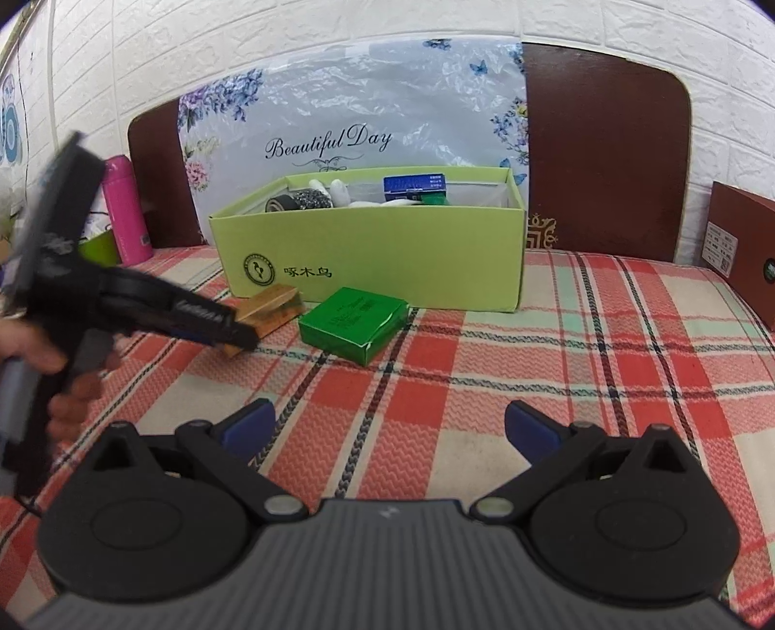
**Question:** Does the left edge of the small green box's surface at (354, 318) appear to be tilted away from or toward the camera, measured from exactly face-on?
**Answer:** away

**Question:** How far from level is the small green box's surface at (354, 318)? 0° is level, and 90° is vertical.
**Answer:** 2 deg

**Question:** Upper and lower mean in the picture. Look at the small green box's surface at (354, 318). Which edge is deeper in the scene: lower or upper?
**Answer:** upper

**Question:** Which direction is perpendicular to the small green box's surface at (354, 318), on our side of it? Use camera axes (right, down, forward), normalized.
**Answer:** x=-0.09, y=-0.82, z=-0.57

